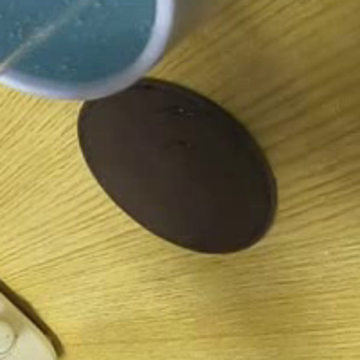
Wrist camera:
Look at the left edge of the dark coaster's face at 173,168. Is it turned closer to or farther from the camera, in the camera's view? farther
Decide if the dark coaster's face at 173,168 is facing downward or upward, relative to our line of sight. down
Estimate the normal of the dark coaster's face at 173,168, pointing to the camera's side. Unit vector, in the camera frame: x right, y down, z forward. x=-0.43, y=0.55, z=-0.72
